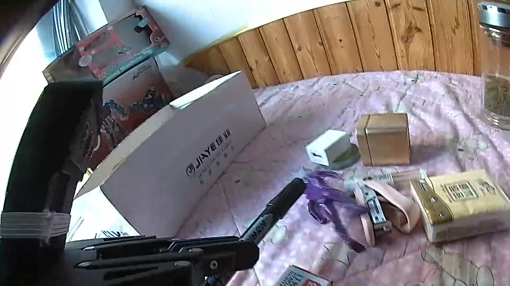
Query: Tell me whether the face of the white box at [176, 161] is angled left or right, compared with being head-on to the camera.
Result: right
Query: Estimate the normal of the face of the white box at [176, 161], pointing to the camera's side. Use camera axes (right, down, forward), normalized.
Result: x=0.80, y=-0.09, z=-0.60
